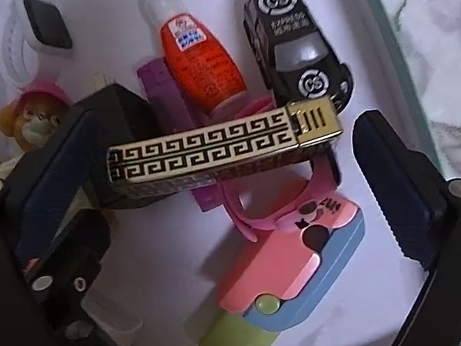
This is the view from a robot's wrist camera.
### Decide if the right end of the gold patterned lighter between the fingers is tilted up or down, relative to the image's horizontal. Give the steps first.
Ends: right x=338, y=118; left x=108, y=177
Result: up

